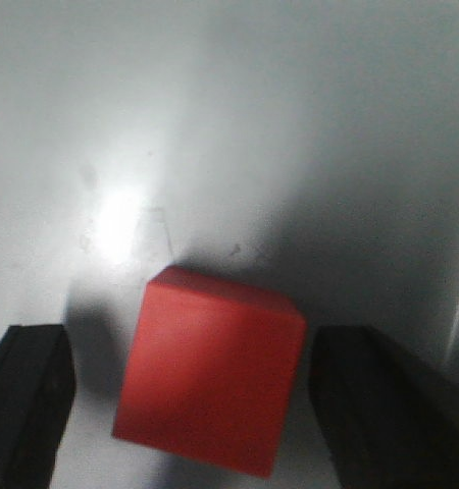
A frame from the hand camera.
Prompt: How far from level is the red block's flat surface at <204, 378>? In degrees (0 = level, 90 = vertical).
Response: 4°

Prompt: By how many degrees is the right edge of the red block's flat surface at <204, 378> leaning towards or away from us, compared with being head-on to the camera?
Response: towards us by 5°

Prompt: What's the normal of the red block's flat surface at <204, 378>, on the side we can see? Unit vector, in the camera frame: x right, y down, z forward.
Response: x=-0.03, y=-0.04, z=-1.00

